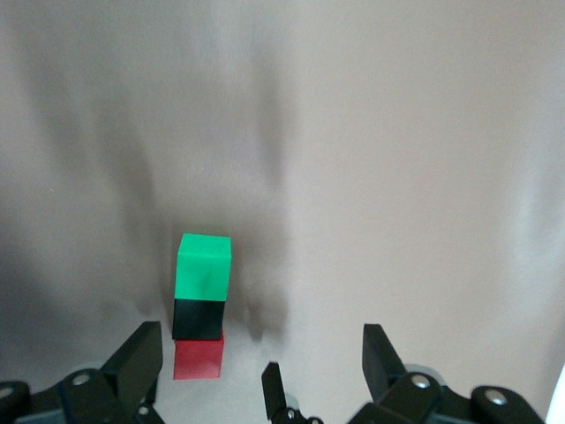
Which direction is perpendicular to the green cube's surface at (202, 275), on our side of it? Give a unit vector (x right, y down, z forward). x=0.16, y=0.30, z=-0.94
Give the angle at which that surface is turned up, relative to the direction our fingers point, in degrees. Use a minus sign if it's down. -14
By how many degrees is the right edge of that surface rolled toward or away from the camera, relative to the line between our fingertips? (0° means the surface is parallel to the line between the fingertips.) away by 10 deg
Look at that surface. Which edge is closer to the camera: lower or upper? upper
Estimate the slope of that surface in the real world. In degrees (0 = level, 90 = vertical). 1 deg
